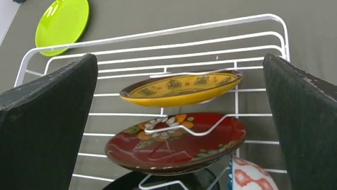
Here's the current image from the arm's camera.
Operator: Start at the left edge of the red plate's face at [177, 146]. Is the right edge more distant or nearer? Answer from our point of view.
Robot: Nearer
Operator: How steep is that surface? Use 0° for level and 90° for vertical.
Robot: 58°
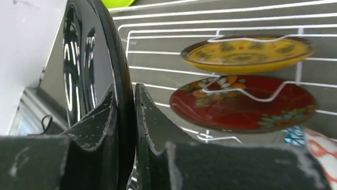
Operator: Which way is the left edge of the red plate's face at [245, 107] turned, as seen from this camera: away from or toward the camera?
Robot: Away from the camera
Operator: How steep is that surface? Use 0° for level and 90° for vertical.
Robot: 61°
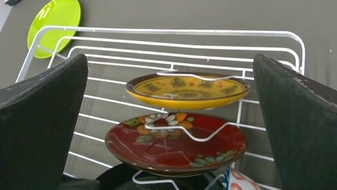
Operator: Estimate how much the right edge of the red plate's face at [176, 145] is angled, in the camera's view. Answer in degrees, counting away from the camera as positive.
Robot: 4
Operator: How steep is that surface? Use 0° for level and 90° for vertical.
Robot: 63°
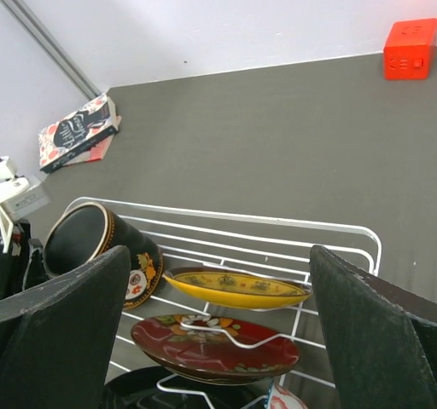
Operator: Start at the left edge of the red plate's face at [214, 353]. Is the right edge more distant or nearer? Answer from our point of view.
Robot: More distant
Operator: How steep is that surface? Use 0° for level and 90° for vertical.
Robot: 64°
